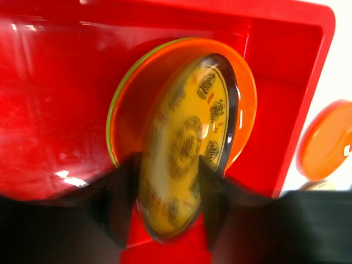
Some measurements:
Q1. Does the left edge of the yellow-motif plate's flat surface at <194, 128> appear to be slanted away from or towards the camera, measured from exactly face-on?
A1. towards

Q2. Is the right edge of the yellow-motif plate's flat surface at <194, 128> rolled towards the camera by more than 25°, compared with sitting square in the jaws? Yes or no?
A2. no

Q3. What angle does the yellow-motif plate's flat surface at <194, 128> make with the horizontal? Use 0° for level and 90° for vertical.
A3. 24°

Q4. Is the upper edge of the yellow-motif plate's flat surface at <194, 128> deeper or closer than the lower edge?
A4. closer

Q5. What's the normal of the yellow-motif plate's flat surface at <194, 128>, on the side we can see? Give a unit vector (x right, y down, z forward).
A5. (0.74, 0.17, -0.65)

